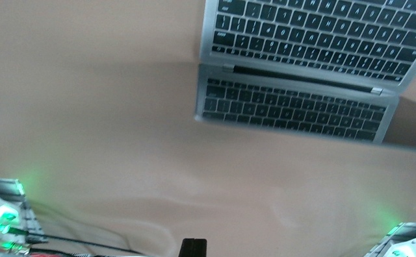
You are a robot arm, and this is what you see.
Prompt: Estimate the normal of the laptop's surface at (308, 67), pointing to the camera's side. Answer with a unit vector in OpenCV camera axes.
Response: (0.00, 0.56, -0.83)

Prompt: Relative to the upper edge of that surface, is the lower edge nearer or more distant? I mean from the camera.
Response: more distant

